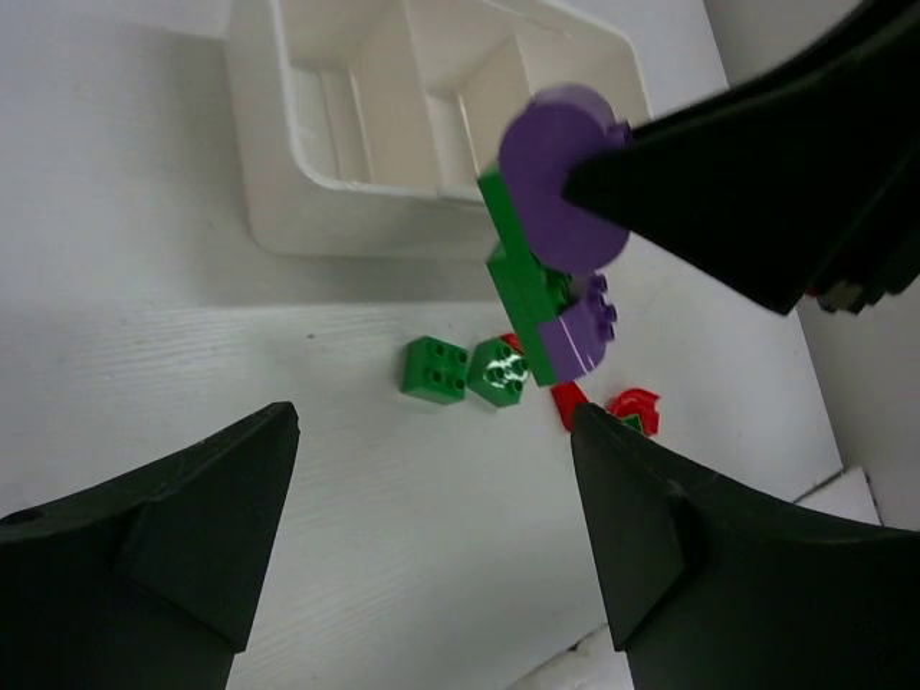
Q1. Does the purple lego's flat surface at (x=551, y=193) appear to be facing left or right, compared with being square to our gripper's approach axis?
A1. Left

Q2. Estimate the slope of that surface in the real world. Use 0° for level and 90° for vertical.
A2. 74 degrees

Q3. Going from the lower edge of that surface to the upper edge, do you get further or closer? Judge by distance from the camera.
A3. Closer

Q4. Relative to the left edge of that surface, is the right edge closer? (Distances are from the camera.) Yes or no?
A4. Yes

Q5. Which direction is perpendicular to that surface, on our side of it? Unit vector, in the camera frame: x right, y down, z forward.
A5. (-0.31, 0.57, -0.76)

